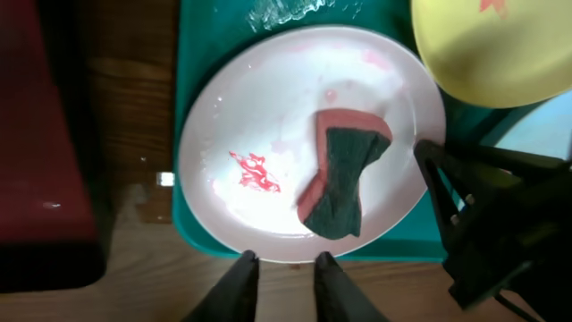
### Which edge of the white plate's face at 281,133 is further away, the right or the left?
right

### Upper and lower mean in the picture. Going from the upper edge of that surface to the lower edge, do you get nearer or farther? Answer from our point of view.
farther

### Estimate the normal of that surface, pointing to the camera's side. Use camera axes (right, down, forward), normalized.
[0.16, 0.51, -0.85]

